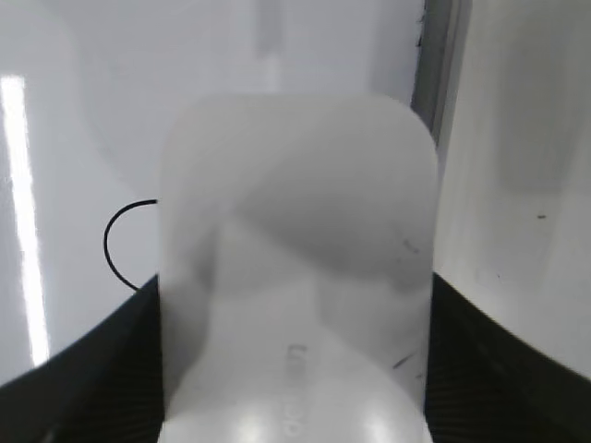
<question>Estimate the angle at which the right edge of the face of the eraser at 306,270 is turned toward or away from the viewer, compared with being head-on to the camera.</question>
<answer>Away from the viewer by 1°.</answer>
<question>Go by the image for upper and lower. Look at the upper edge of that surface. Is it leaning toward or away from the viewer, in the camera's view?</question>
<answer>Toward the viewer.</answer>
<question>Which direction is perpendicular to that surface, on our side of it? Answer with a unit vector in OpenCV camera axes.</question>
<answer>(0.00, 0.11, -0.99)</answer>
